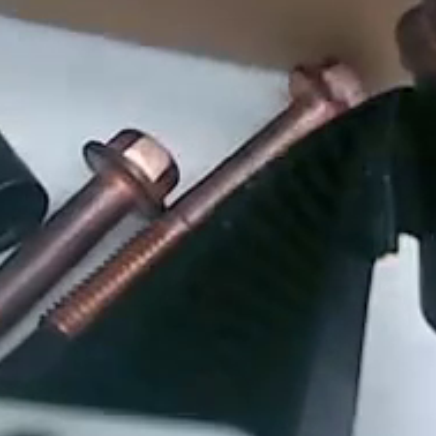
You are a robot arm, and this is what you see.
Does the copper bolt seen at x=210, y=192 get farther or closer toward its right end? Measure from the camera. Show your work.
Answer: Ends: right x=349, y=69; left x=52, y=332
Axis, left to right (right, down, forward): (0.71, -0.65, 0.27)
Result: Farther.
